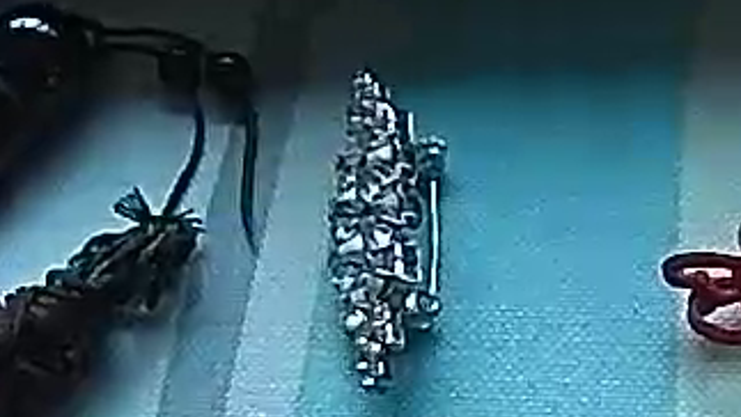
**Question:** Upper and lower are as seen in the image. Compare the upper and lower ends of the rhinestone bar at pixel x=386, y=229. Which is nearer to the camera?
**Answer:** the lower end

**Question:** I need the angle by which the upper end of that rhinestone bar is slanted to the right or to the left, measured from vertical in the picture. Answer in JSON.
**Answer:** {"direction": "left", "degrees": 2}

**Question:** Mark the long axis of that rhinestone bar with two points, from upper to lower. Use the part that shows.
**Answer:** x=383, y=69 and x=392, y=390

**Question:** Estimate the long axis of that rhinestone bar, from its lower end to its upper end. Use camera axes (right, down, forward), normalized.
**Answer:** x=-0.02, y=-0.83, z=0.56

